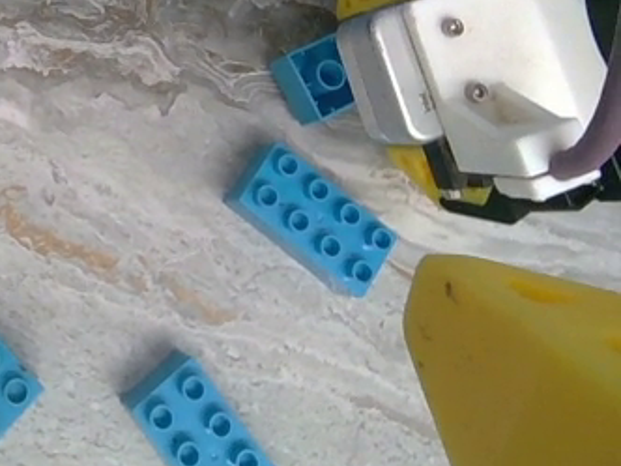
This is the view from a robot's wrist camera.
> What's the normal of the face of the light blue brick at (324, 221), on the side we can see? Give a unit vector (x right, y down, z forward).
(0.44, -0.01, -0.90)
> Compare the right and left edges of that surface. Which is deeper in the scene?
the right edge
